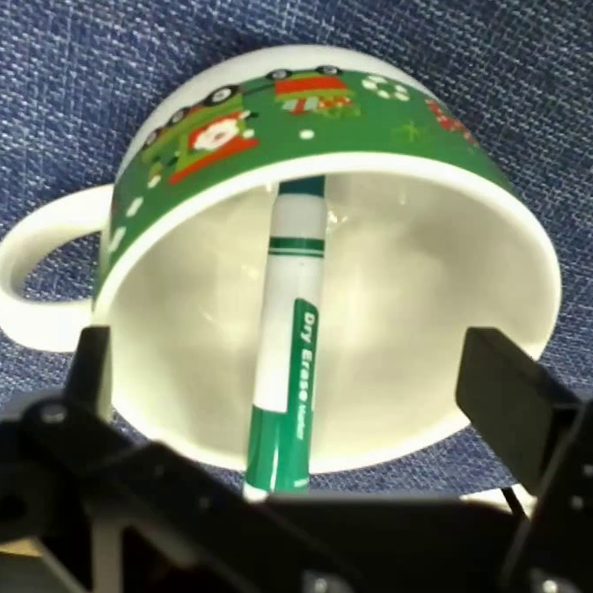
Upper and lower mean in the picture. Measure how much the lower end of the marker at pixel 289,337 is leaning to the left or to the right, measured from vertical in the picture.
left by 5°
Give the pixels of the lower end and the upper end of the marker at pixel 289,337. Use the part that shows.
273,503 and 305,176
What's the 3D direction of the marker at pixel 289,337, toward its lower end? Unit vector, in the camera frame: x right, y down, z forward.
x=-0.10, y=1.00, z=-0.02
